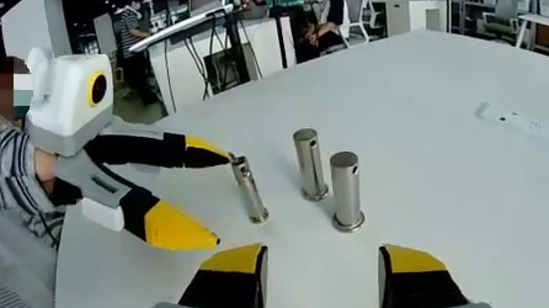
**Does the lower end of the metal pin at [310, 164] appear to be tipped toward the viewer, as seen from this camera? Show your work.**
Ends: lower [316, 200]; upper [304, 128]
Axis, upper to lower (right, down, forward): x=0.21, y=0.83, z=0.52
Result: Nope.

